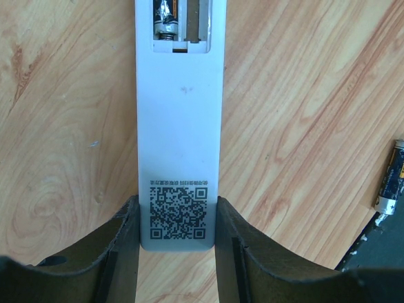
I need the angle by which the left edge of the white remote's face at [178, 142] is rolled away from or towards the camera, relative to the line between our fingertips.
4° towards

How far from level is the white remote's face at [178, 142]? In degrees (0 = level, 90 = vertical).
4°

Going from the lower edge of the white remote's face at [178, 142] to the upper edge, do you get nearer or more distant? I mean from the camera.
nearer

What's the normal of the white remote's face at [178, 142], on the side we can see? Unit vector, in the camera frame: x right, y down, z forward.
[0.14, 0.18, -0.97]

